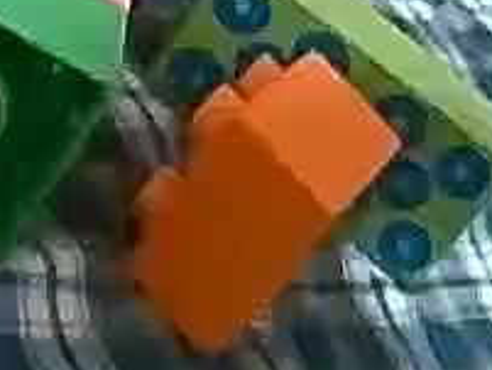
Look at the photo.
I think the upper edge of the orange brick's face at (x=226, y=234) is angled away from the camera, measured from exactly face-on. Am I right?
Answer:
No
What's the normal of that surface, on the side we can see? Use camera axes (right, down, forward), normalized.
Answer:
[-0.29, 0.37, -0.88]
